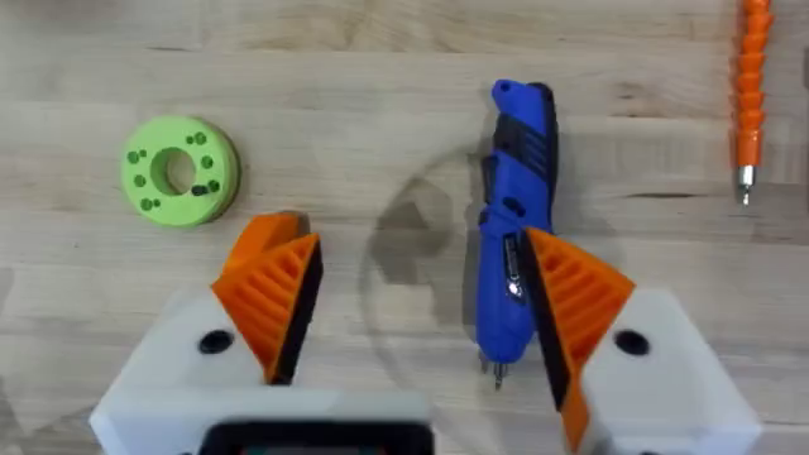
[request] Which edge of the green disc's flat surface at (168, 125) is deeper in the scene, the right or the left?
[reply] The left edge
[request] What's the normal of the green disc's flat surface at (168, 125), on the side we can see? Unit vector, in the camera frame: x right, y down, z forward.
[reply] [-0.08, 0.07, -0.99]
